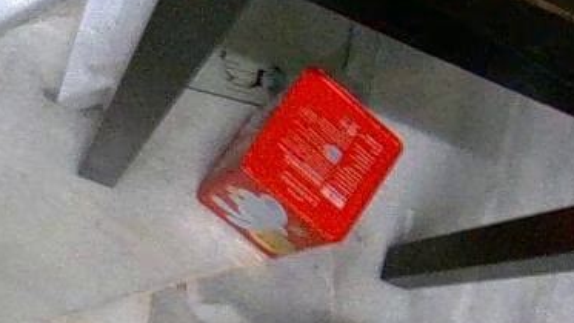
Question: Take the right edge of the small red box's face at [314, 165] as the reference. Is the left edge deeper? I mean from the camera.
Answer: No.

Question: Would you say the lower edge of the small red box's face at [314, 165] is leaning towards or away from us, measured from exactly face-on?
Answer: Towards.

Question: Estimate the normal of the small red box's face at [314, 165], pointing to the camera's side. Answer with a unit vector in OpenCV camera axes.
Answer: (0.38, -0.15, -0.91)

